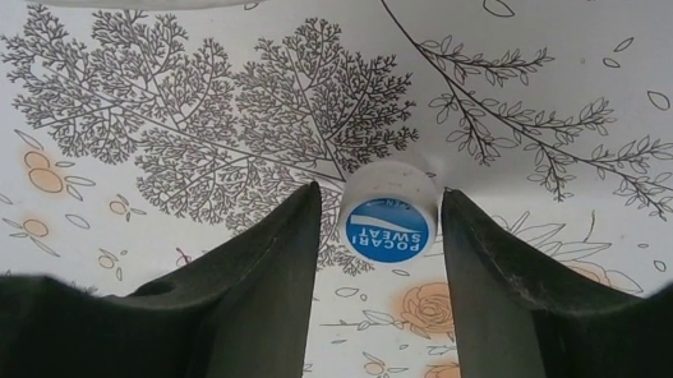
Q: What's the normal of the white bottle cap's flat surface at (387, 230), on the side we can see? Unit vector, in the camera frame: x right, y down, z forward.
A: x=-0.13, y=0.48, z=-0.87
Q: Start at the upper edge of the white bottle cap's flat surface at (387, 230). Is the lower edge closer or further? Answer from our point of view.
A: Further.
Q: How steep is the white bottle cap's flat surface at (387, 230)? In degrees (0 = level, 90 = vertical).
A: 7 degrees.
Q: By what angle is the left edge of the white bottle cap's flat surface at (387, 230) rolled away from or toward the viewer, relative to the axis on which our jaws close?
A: Away by 2 degrees.
